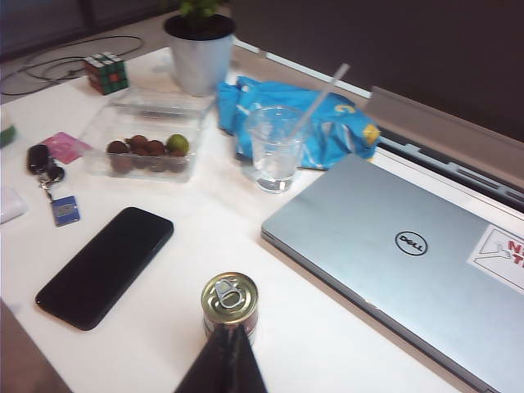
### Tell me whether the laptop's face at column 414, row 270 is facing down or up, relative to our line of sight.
Up.

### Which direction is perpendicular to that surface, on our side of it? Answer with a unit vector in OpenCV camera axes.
x=0.04, y=-0.72, z=-0.69

